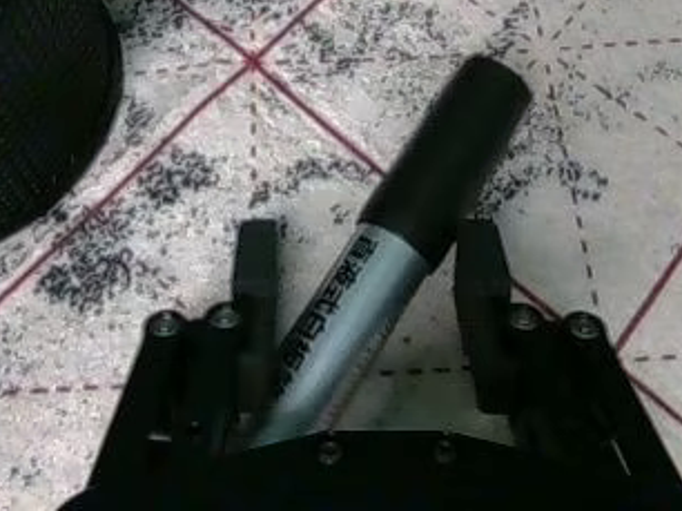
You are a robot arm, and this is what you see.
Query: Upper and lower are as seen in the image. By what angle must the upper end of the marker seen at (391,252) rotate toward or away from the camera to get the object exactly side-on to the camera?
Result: Turn it toward the camera by 16 degrees
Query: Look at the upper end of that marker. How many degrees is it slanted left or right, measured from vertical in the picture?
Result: Right by 31 degrees
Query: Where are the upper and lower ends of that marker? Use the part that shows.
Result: (504,67) and (265,456)
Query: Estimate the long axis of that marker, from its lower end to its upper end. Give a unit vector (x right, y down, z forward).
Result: (0.54, -0.81, 0.23)
